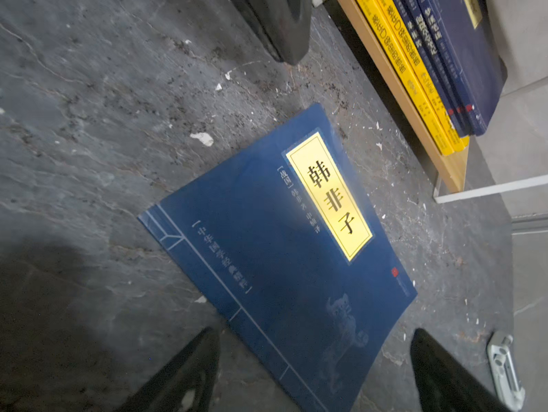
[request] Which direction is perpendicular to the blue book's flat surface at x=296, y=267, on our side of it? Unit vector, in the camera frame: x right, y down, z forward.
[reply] [0.42, -0.09, -0.90]
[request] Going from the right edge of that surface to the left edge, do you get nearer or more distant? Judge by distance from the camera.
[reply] Nearer.
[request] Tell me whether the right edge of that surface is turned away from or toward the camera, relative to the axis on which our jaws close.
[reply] Away.
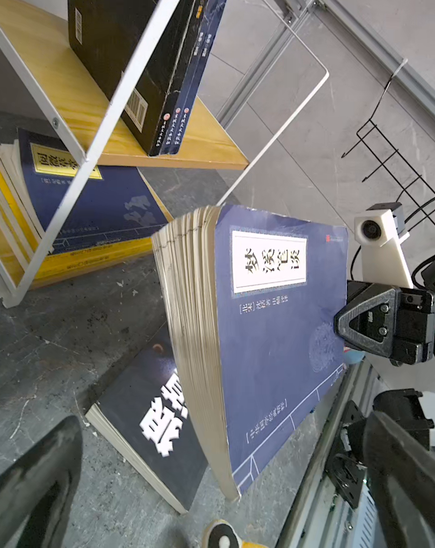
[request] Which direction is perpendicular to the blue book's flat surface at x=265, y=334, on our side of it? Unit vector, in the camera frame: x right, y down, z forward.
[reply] [0.73, 0.07, -0.68]
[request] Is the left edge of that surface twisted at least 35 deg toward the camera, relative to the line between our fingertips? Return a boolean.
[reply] True
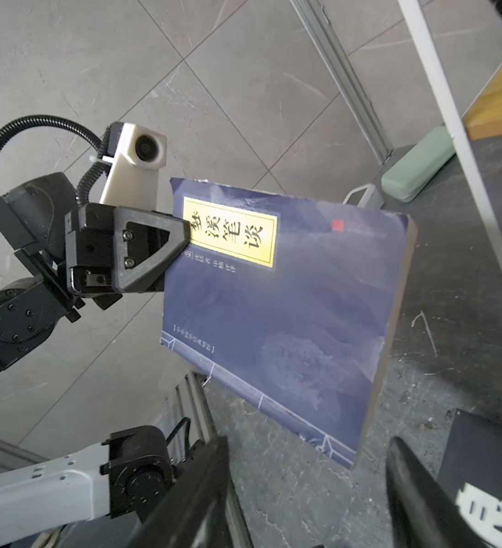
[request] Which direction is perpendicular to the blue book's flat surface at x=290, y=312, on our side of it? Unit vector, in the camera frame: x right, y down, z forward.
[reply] [-0.67, 0.00, -0.74]
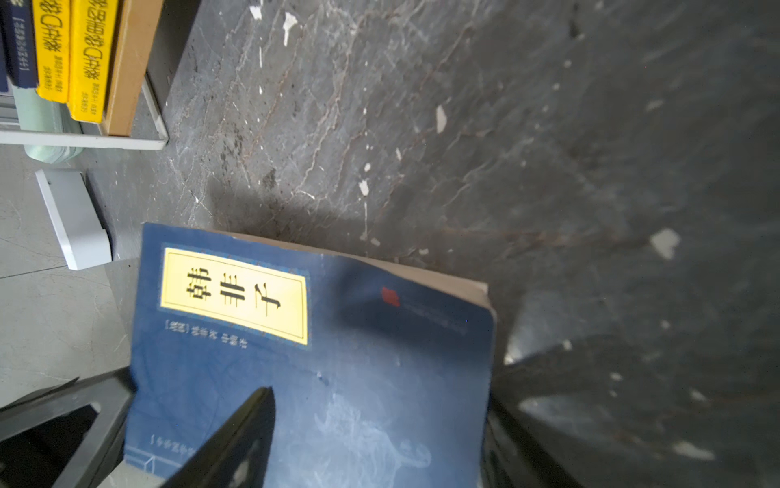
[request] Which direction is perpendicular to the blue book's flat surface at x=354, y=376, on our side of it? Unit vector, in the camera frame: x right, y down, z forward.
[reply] [-0.42, 0.12, -0.90]
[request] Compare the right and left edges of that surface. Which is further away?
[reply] Left.
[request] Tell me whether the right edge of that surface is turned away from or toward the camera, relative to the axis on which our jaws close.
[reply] Toward.
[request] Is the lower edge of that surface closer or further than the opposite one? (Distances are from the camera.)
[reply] Further.
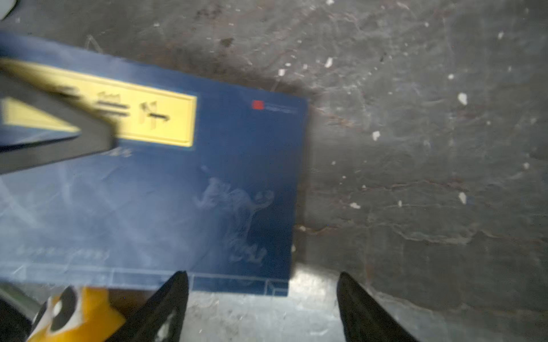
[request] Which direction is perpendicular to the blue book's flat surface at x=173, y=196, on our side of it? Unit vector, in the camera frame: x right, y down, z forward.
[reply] [0.17, -0.02, -0.99]
